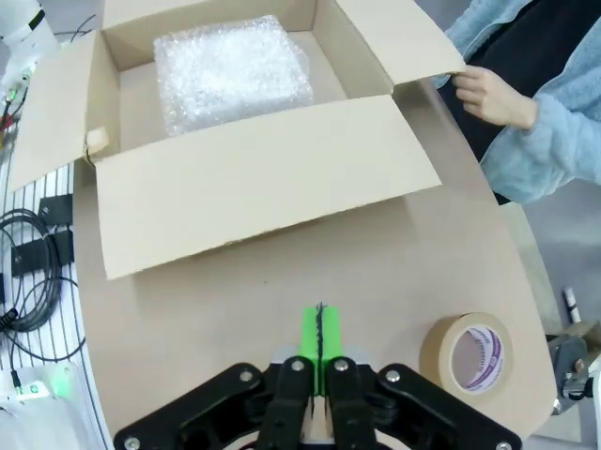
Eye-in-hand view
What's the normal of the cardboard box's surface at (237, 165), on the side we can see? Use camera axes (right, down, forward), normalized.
x=0.08, y=-0.41, z=-0.91
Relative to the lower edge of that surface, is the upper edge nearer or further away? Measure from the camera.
further away
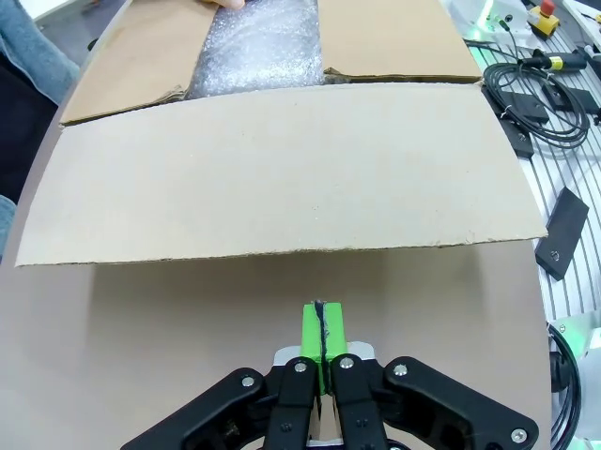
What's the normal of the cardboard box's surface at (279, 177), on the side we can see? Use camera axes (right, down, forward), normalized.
x=-0.07, y=-0.51, z=-0.86
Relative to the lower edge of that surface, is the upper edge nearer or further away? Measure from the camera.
further away
